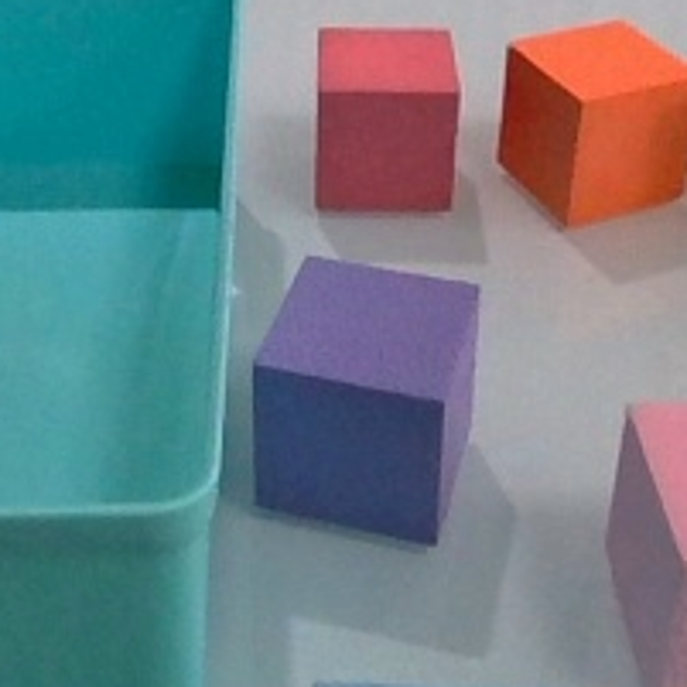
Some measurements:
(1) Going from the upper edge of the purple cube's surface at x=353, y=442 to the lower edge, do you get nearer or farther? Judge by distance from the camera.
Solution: Farther
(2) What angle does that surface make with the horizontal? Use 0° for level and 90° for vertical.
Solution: 87 deg
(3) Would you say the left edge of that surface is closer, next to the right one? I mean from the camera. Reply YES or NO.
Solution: NO
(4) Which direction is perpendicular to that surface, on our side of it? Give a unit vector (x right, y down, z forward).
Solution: (-0.23, 0.65, -0.73)
